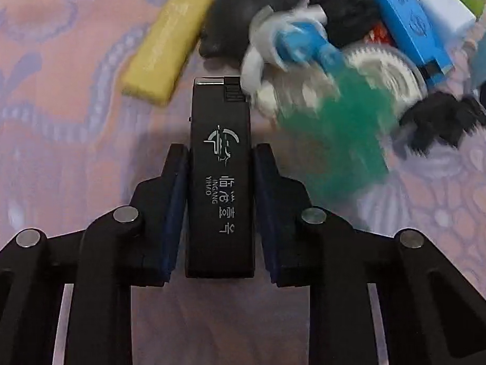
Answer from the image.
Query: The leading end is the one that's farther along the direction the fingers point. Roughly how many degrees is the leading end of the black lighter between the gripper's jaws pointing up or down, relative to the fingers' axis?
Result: 42° up
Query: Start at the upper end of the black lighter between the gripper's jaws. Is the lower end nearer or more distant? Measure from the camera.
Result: Nearer
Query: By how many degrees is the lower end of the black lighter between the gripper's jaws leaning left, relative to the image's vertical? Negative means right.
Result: 0
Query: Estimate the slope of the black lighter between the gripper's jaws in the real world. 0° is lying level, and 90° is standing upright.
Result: 1°
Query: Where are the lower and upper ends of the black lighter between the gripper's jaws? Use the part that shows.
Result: (220,278) and (221,77)
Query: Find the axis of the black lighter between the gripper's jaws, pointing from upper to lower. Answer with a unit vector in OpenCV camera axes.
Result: (0.02, 0.98, -0.22)
